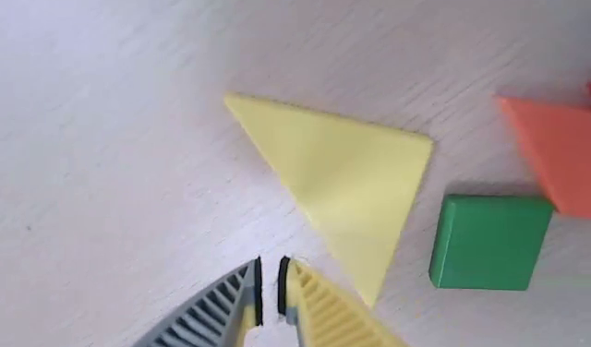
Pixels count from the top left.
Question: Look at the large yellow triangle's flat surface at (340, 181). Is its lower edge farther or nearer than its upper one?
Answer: farther

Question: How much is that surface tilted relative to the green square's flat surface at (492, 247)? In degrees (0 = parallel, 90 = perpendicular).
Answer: 3 degrees

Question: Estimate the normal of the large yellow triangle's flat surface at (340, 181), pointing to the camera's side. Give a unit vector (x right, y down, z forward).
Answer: [0.00, 0.36, -0.93]

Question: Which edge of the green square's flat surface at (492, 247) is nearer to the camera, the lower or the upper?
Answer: the upper edge

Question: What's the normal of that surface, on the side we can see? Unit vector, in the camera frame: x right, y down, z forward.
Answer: [-0.01, 0.32, -0.95]

